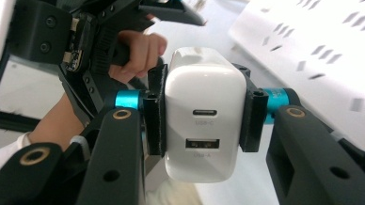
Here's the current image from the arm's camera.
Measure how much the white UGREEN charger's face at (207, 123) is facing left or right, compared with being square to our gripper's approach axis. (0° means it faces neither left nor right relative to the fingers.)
right by 1 deg
